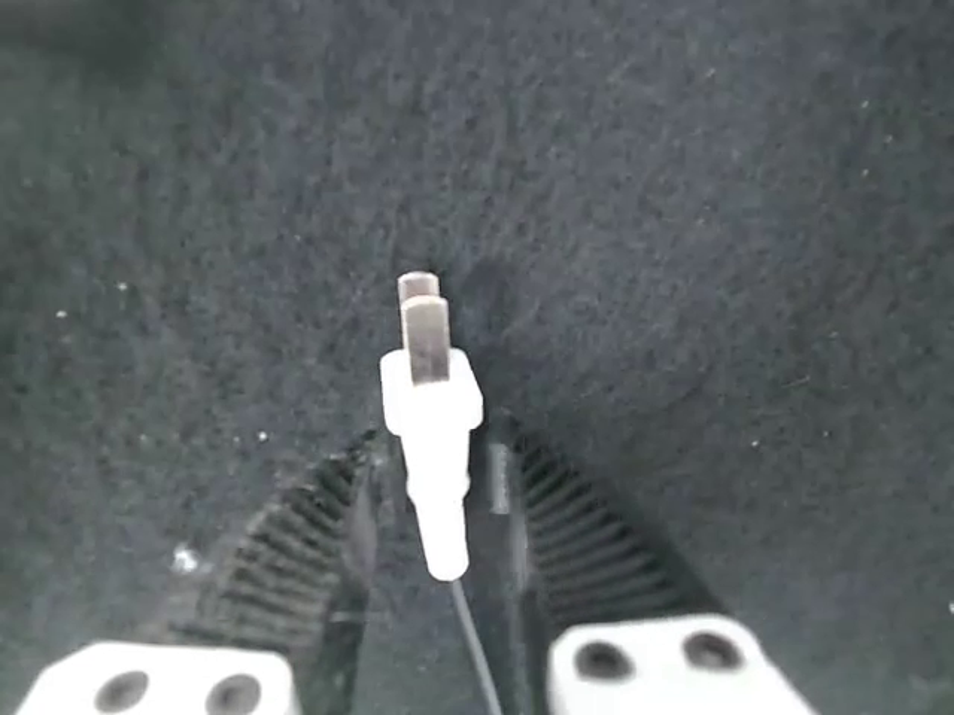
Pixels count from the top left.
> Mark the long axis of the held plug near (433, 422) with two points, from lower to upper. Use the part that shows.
(444, 582) and (423, 271)
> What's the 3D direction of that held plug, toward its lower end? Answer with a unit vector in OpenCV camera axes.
[0.03, 0.89, 0.46]
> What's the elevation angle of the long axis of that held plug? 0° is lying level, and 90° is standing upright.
8 deg
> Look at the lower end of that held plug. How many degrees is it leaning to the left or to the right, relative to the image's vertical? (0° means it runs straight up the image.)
4 deg right
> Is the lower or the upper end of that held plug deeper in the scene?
lower
